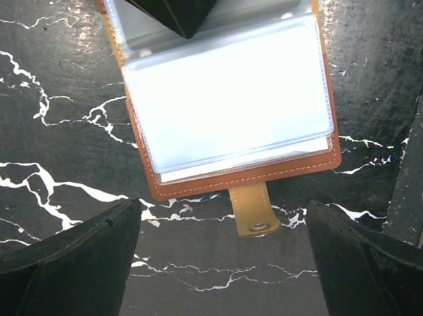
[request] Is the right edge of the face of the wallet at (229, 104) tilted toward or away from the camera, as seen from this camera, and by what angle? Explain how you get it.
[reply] Normal (right, down, forward): [-0.11, 0.21, -0.97]
Result: toward by 3°
